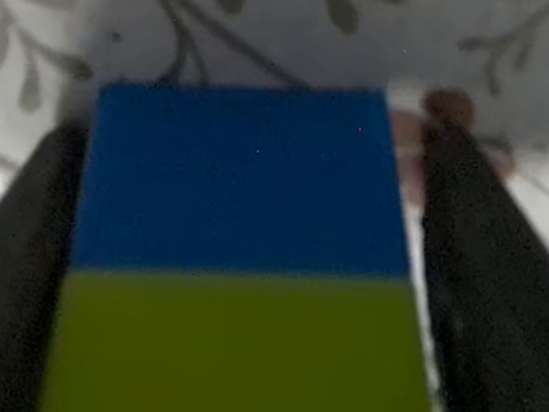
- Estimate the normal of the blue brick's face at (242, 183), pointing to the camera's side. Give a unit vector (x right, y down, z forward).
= [0.05, -0.50, -0.86]
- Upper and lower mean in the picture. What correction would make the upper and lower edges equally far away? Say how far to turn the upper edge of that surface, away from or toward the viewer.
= Turn it toward the viewer by 31 degrees
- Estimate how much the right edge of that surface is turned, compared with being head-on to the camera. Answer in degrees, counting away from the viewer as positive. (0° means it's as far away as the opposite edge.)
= 2
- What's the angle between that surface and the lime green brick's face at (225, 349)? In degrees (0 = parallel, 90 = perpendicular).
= 3 degrees
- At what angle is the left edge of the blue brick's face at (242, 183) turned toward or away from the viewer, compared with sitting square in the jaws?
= Toward the viewer by 2 degrees
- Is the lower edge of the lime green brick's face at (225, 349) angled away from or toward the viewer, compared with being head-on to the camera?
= Toward the viewer
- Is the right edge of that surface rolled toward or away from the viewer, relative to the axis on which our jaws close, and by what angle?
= Away from the viewer by 1 degree
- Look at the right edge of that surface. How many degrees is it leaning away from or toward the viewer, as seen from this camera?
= 0 degrees
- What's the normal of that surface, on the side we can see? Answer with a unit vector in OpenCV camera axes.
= [0.03, -0.46, -0.89]
